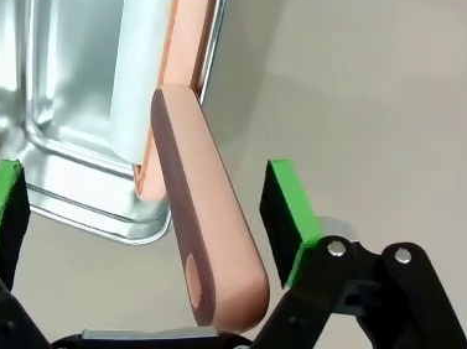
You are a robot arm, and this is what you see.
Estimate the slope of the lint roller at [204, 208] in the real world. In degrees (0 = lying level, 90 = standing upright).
65°

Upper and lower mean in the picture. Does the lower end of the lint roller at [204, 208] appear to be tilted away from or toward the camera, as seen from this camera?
Toward

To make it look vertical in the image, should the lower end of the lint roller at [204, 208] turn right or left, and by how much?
Turn it left by 18°

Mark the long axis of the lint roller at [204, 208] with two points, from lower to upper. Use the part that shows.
[243, 331] and [165, 85]

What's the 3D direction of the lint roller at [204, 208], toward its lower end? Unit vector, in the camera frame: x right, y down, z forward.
(0.29, 0.68, -0.68)

